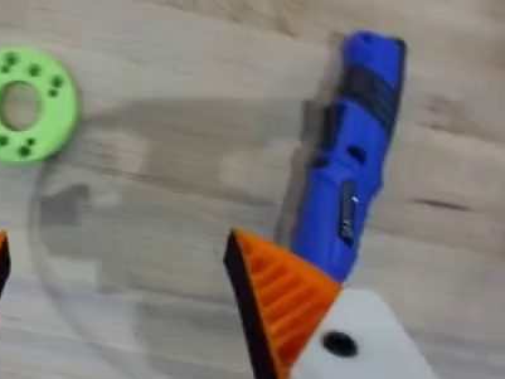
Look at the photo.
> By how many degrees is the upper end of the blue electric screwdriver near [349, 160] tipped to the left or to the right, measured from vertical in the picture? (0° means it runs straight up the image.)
17° right
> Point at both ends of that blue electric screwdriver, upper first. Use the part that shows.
[387, 33] and [315, 274]
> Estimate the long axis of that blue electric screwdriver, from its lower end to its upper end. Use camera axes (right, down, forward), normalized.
x=0.25, y=-0.97, z=0.05
